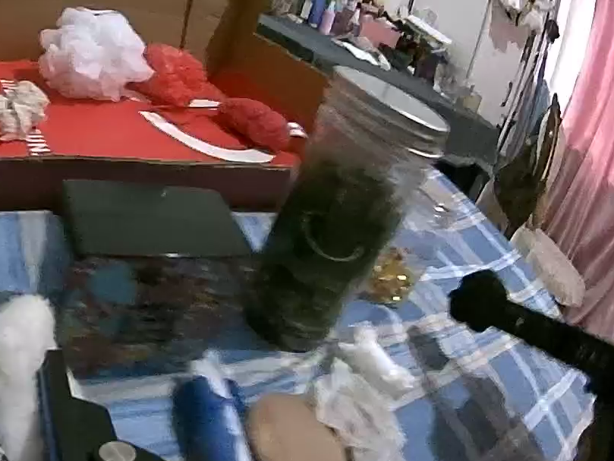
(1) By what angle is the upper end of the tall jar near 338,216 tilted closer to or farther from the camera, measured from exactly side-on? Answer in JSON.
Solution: {"direction": "closer", "degrees": 24}
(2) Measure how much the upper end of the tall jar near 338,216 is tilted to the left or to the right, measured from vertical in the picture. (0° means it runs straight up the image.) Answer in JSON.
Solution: {"direction": "right", "degrees": 25}
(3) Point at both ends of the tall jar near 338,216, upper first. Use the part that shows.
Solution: 389,83 and 270,342
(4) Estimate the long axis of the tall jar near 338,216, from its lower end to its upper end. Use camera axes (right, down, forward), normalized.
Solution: (0.40, -0.81, -0.43)
